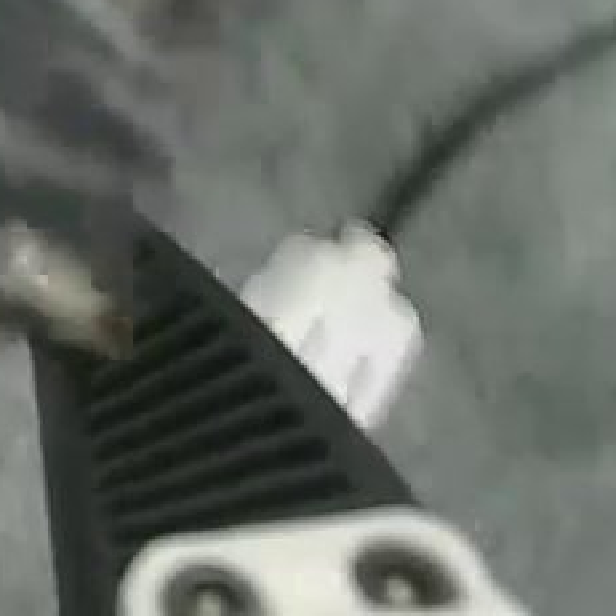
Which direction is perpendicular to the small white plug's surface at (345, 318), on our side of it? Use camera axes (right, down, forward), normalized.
[0.32, 0.30, -0.90]

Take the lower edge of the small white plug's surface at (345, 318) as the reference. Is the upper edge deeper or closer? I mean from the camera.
closer

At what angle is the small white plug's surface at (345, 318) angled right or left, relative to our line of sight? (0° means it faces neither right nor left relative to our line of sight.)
right by 22°

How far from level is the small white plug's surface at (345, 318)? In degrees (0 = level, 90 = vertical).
0°

